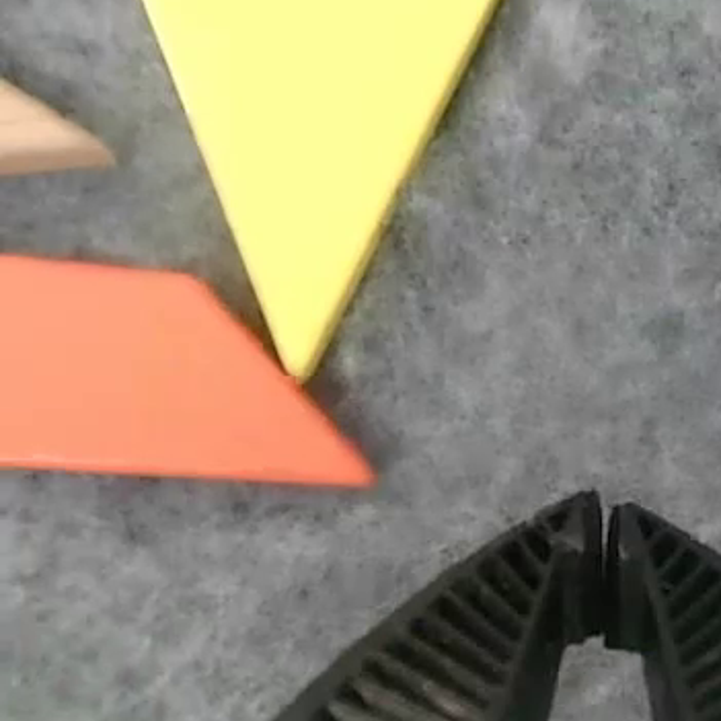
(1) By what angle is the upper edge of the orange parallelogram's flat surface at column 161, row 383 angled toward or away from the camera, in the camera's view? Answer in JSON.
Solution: {"direction": "away", "degrees": 4}
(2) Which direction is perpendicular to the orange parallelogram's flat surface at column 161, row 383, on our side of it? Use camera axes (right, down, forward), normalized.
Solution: [0.00, -0.09, -1.00]
